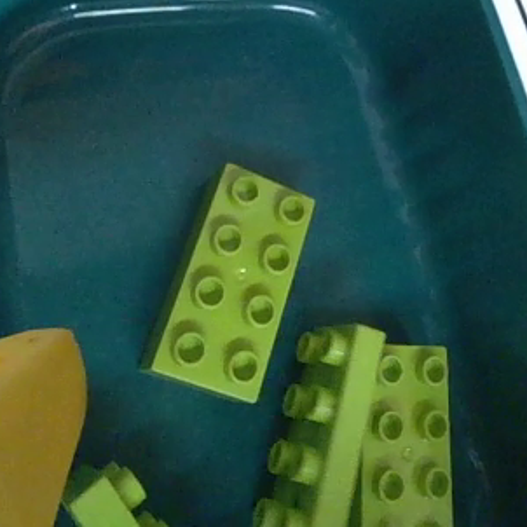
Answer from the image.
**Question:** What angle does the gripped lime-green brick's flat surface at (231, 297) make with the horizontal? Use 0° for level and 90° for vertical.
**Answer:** 2°

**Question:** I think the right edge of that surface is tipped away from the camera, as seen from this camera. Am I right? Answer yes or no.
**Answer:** yes

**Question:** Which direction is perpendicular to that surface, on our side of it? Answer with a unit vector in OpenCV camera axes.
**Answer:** (0.33, -0.12, -0.94)

